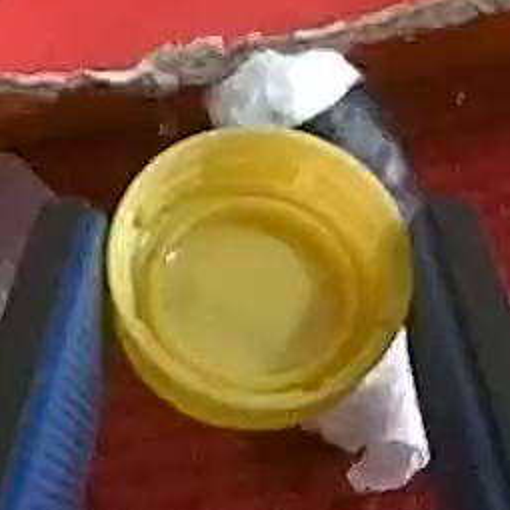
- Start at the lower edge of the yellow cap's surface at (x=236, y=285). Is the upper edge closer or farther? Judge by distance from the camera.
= farther
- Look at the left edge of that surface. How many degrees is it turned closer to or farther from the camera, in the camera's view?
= closer to the camera by 11°
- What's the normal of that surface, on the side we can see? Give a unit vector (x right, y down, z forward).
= (0.21, -0.21, -0.96)
